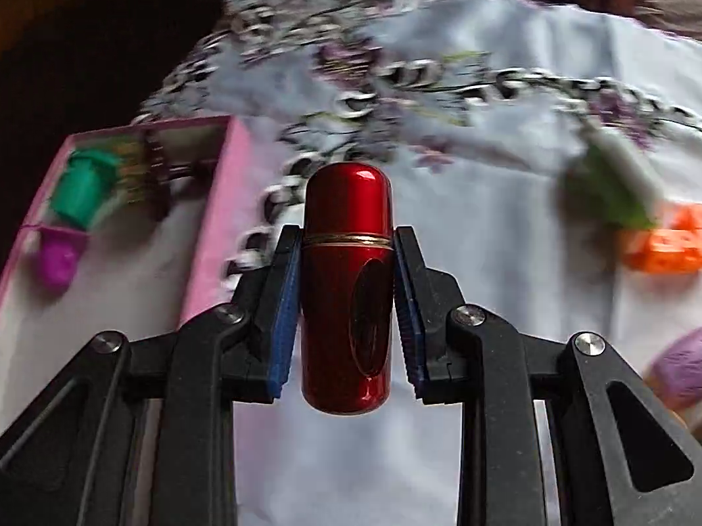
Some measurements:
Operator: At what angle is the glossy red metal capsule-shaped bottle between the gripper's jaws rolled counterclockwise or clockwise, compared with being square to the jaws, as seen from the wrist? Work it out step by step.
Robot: Ends: upper (351,162); lower (346,413)
Axis, lower to upper (right, down, forward): (0.02, -1.00, 0.07)
Fingers: (-0.01, -0.55, 0.83)
Result: 1° clockwise
